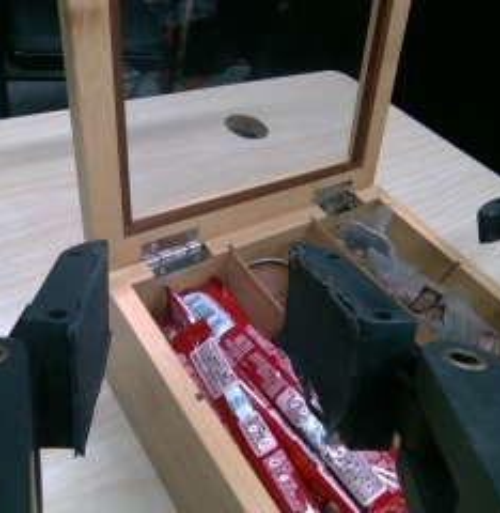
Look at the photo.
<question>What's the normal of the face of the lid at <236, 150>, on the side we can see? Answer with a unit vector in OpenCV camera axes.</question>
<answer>[0.68, 0.32, -0.65]</answer>
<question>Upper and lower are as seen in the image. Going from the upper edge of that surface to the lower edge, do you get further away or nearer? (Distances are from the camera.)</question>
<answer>further away</answer>
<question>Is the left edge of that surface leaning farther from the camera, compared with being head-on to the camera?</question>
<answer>no</answer>
